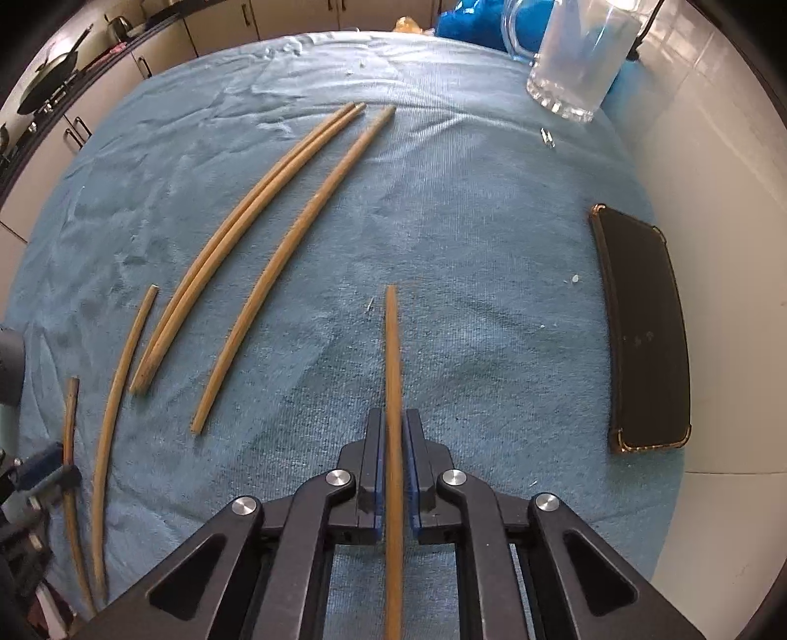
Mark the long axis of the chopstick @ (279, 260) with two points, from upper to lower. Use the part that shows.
(394, 107) and (195, 433)
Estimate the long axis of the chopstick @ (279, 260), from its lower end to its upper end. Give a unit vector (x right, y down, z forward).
x=0.40, y=-0.87, z=0.30
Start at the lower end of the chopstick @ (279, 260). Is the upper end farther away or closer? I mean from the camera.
farther away
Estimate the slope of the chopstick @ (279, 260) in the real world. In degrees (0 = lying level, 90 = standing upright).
0 degrees
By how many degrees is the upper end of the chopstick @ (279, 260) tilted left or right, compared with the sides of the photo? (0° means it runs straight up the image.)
32 degrees right
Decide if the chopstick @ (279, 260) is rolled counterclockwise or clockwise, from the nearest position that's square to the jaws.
clockwise
